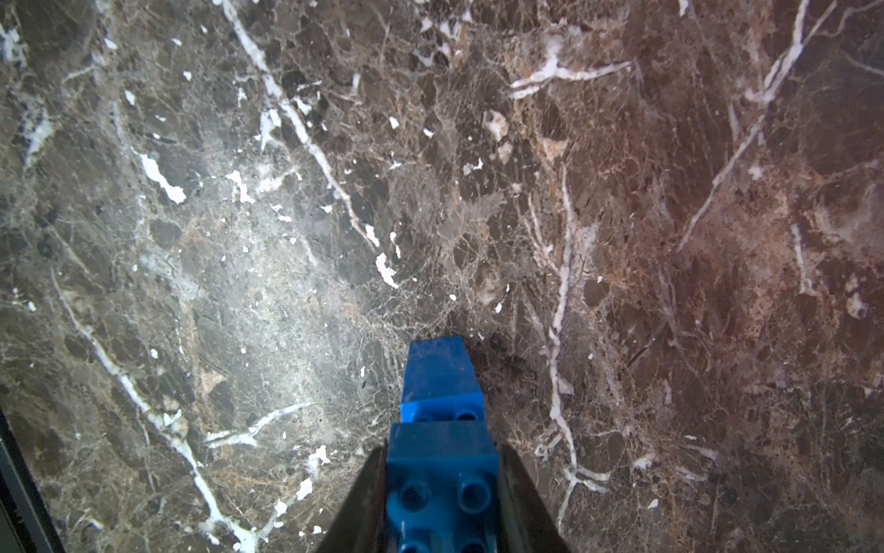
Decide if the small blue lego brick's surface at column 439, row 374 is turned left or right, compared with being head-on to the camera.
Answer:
Left.
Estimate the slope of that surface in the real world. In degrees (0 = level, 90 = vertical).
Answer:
89°.
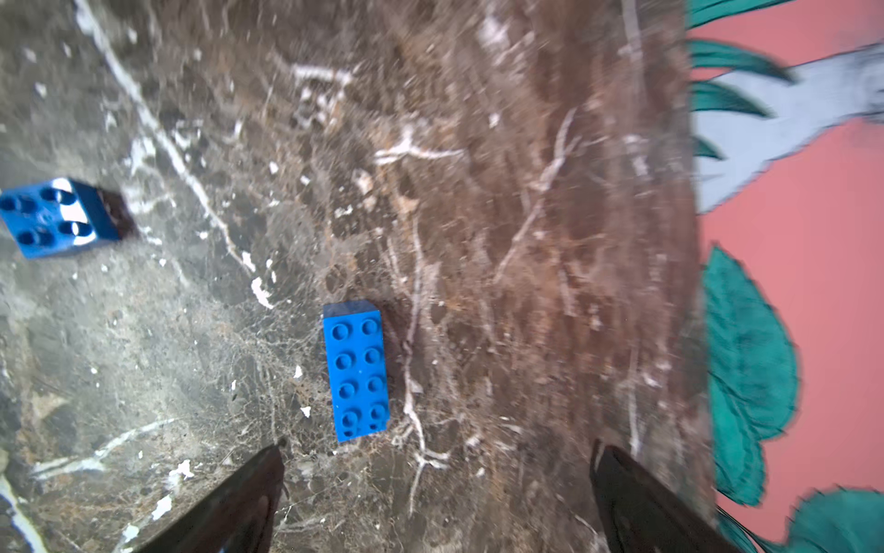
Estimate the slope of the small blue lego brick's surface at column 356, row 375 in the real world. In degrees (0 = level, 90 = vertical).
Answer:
1°.
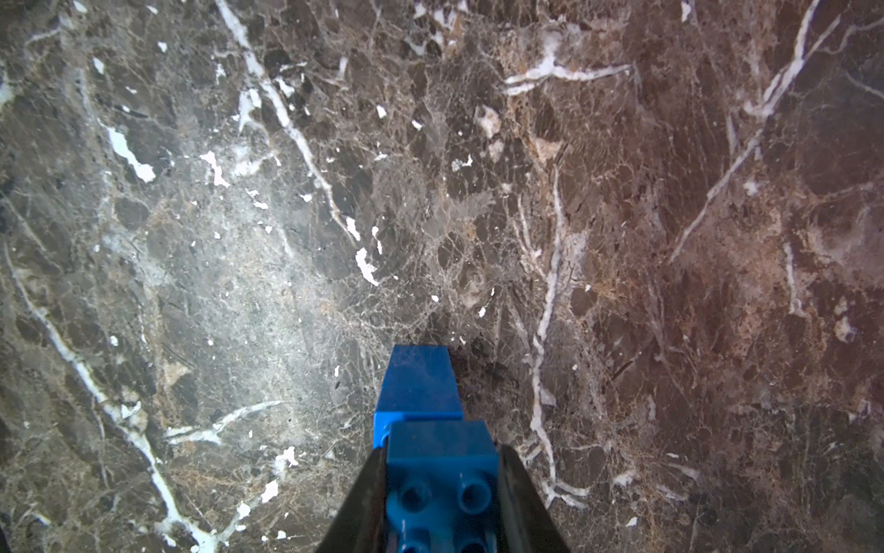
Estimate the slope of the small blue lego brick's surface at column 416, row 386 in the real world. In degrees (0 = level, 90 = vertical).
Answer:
90°.
